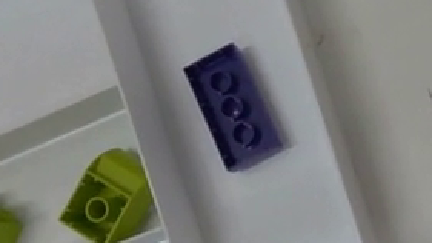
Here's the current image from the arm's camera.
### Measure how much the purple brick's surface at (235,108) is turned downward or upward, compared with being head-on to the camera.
11° up

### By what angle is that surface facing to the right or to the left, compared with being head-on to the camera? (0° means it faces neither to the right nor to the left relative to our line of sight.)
21° left

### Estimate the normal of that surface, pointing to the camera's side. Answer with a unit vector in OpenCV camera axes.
(-0.39, -0.16, -0.91)

